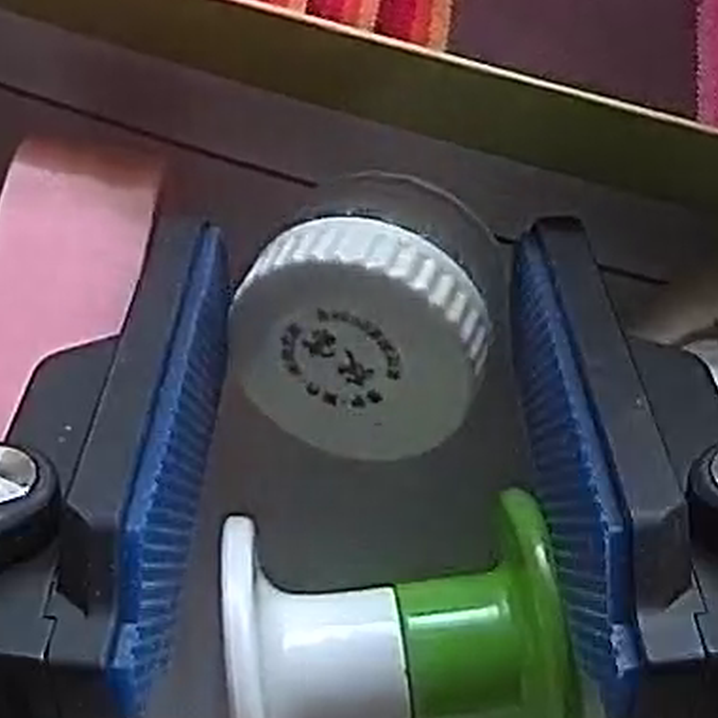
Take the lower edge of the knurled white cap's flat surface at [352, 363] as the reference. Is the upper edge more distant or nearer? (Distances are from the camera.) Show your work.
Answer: Normal (right, down, forward): [-0.37, 0.60, -0.71]
Result: nearer
